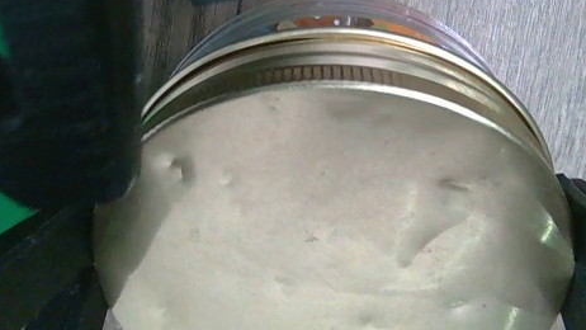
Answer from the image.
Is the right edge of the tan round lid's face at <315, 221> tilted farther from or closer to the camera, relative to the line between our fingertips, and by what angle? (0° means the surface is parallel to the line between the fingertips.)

1° closer

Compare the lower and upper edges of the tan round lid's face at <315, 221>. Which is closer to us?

Upper

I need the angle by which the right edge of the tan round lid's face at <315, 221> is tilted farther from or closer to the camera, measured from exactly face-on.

3° closer

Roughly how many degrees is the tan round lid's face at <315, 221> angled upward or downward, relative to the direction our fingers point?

5° up

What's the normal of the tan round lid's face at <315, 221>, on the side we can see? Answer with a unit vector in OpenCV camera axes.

x=-0.08, y=0.58, z=-0.81

